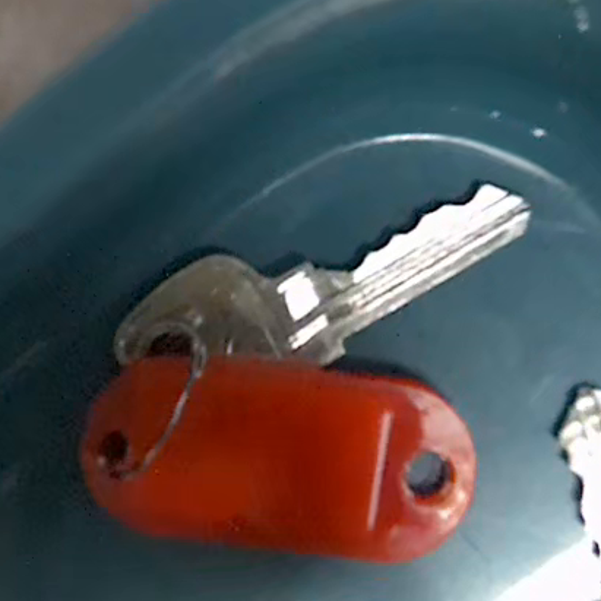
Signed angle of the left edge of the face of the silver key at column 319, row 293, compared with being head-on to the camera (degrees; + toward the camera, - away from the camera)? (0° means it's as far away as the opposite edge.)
6
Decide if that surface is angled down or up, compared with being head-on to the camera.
down
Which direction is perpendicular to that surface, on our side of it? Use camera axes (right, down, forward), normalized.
[0.09, 0.23, -0.97]
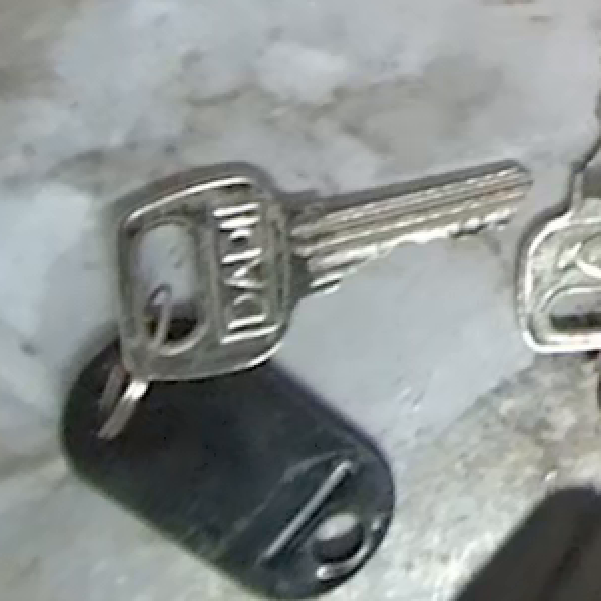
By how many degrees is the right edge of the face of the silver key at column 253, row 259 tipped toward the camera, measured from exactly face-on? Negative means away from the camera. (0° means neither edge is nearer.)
-6
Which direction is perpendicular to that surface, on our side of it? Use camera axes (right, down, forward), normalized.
[0.13, 0.23, -0.96]
